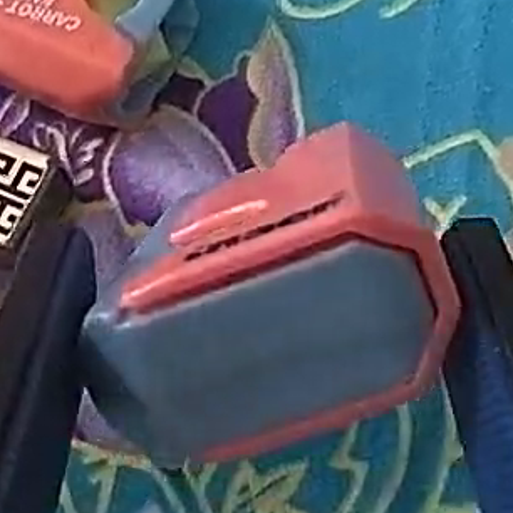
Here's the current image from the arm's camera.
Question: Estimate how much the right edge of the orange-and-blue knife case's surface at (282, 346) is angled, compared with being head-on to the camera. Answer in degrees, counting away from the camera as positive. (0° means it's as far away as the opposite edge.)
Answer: 5

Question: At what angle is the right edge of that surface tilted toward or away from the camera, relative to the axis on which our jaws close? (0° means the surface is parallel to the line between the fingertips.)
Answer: 3 degrees away from the camera

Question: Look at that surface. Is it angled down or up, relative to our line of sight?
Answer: down

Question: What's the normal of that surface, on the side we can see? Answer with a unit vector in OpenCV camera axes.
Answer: [0.05, 0.46, -0.89]

